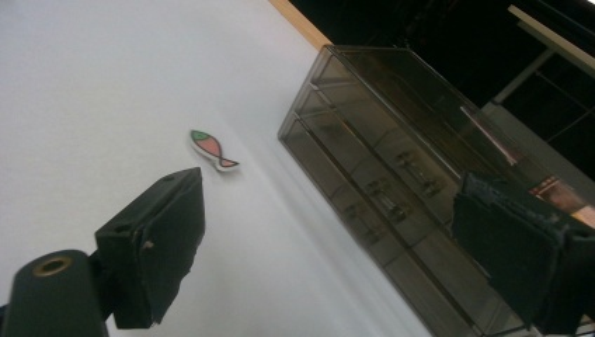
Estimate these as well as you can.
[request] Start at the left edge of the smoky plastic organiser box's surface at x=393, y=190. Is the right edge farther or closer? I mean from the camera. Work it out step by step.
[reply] Normal (right, down, forward): [-0.70, 0.24, -0.67]
Result: Closer.
